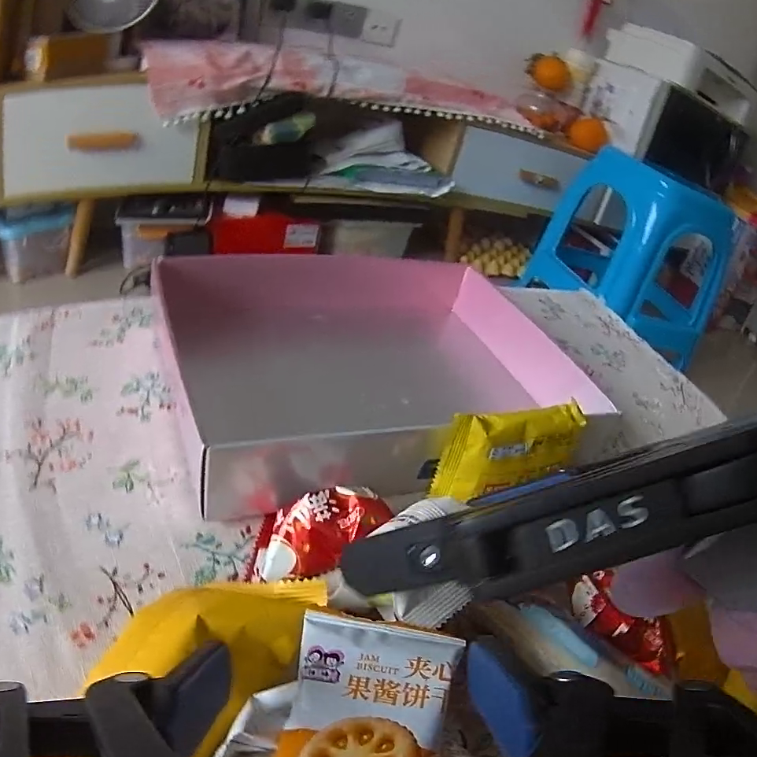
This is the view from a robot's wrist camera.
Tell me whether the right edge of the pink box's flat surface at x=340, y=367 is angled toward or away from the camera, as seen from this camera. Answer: Away.
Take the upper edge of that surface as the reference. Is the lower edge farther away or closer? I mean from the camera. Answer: Closer.
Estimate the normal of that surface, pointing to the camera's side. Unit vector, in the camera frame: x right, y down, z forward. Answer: (0.24, -0.80, -0.55)
